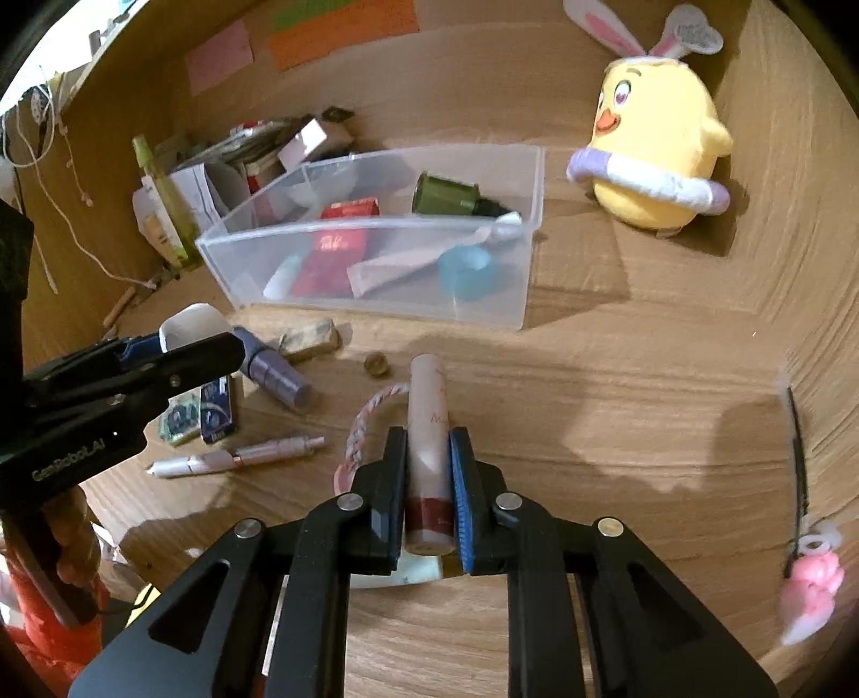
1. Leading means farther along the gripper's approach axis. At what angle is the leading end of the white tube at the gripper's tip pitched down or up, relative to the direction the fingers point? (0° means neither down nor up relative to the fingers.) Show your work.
Ends: upper (424, 354); lower (431, 555)
Axis, lower to upper (right, down, forward): (-0.03, -0.58, 0.81)
Fingers: (-0.02, -0.23, 0.97)
Result: 22° up
